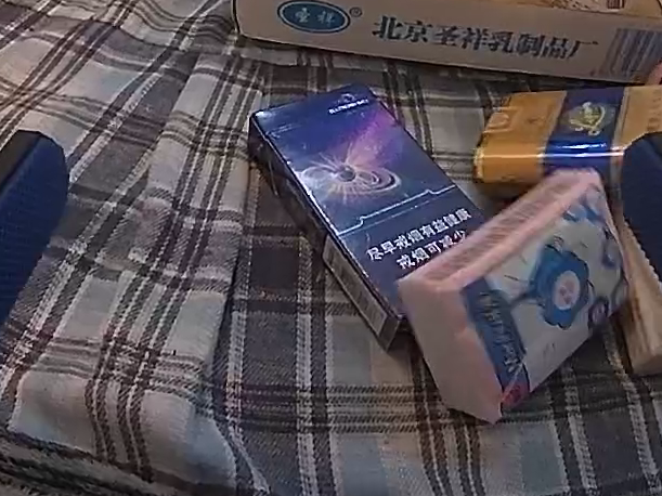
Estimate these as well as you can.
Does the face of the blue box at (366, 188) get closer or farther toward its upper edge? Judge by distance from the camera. farther
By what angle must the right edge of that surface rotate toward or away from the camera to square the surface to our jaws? turn it 7 degrees toward the camera
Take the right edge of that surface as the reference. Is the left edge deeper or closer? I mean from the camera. closer
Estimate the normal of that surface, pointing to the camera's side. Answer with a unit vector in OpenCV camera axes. (0.12, -0.57, -0.81)
